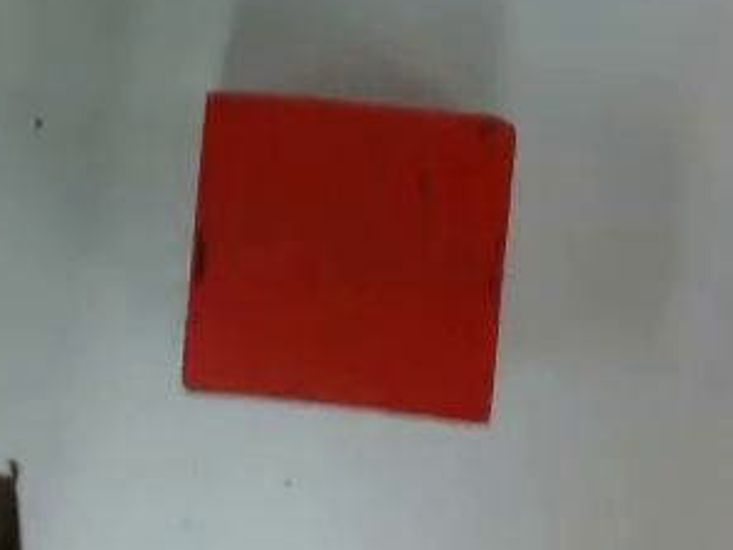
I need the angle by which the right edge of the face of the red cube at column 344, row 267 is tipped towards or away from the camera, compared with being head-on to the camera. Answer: 2 degrees away
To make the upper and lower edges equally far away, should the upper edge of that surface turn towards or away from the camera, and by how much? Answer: Turn it 3 degrees away from the camera
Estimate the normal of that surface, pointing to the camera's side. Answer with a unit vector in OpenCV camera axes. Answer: x=0.05, y=0.07, z=-1.00
